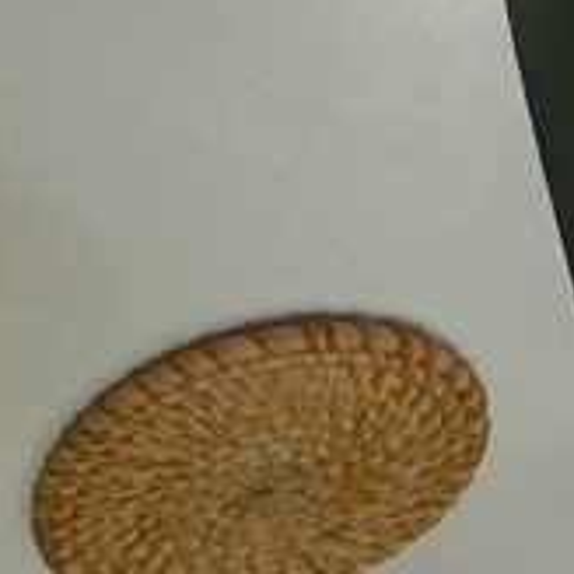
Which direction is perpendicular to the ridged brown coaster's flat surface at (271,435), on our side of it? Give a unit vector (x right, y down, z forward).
x=0.26, y=0.77, z=-0.58
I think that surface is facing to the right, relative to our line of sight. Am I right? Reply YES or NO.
YES
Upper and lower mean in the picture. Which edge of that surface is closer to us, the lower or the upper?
upper
